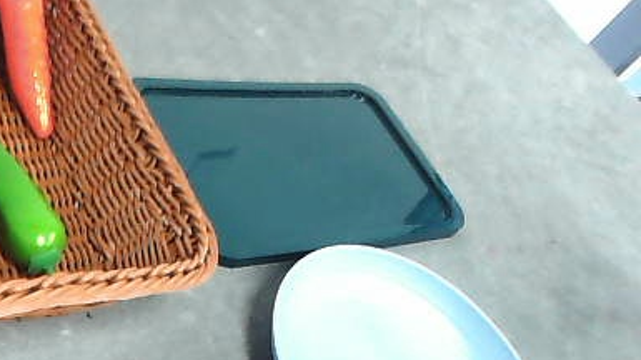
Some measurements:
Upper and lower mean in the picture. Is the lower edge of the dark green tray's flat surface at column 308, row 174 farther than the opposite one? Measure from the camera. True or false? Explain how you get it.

Normal (right, down, forward): x=0.54, y=-0.66, z=-0.53
Result: false

